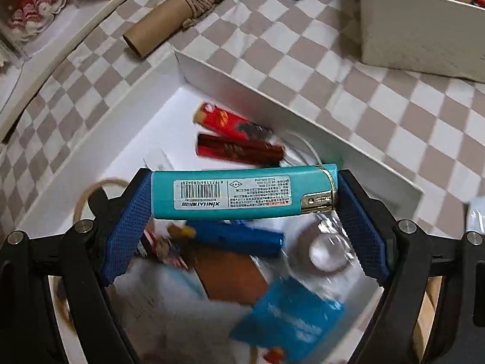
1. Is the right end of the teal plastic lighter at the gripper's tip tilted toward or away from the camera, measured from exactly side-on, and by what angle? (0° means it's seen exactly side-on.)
0 degrees.
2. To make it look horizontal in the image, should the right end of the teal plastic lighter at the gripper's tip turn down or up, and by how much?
Turn it down by 4 degrees.
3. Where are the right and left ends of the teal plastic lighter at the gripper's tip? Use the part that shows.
339,184 and 148,197
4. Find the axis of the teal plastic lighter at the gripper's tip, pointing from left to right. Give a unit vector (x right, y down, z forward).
(1.00, -0.07, 0.00)
